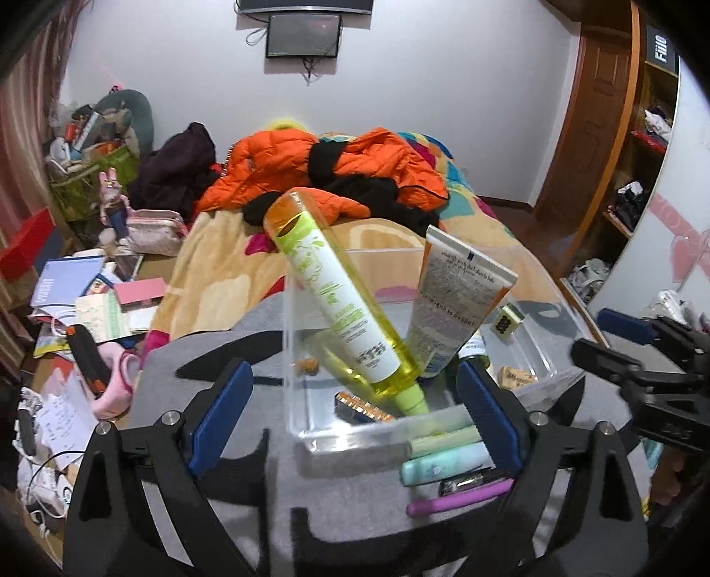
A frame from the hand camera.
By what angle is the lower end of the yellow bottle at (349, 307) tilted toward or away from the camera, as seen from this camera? 4° toward the camera
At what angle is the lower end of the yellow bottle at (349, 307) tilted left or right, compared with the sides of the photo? 33° right
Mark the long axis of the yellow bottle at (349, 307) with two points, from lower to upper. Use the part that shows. (421, 416) and (278, 197)
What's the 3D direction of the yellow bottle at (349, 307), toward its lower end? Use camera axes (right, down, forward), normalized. [0.55, 0.83, -0.11]
